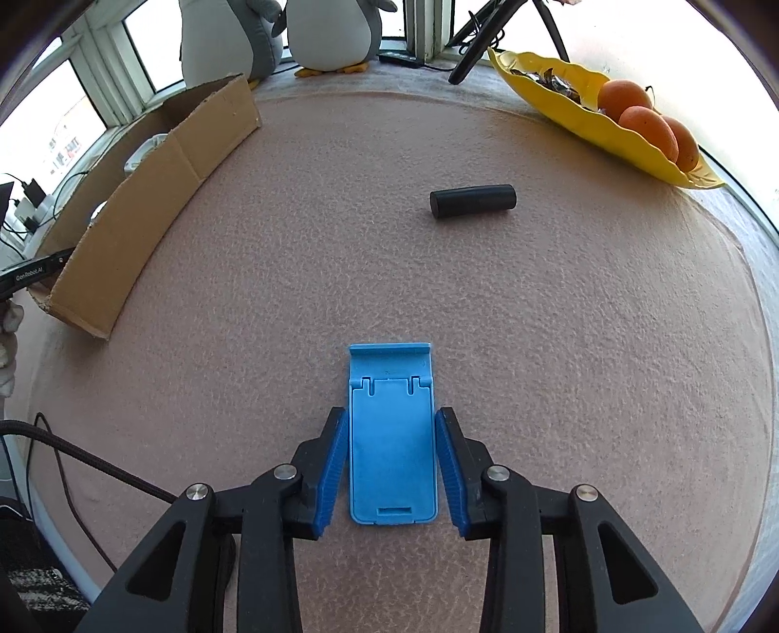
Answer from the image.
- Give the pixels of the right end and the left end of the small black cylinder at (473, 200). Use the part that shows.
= (516, 195) and (430, 207)
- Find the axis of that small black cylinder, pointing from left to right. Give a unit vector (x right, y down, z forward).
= [0.97, -0.24, 0.03]
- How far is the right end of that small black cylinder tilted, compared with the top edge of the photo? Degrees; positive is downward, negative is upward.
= -8
